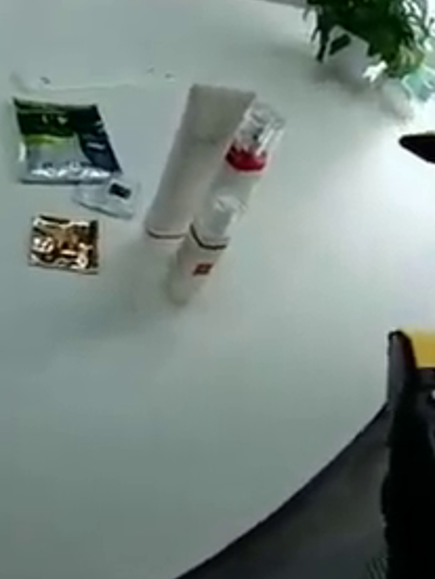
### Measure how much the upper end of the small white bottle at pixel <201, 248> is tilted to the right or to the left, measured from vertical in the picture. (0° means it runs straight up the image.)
29° right

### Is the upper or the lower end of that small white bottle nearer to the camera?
upper

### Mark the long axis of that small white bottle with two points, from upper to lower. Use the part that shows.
<230, 195> and <171, 300>

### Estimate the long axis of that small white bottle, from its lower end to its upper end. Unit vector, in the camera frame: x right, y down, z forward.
x=0.41, y=-0.64, z=-0.65

